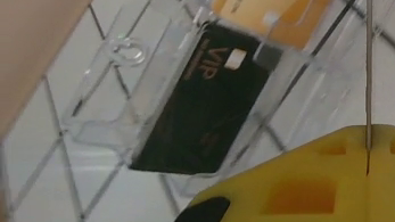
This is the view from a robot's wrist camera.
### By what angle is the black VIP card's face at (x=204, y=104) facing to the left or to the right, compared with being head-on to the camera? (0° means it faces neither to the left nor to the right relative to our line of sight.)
Right by 10°

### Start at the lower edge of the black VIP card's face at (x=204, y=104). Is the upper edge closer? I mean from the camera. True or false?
True

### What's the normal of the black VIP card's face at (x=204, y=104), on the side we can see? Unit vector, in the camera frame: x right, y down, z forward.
x=0.15, y=0.46, z=-0.88

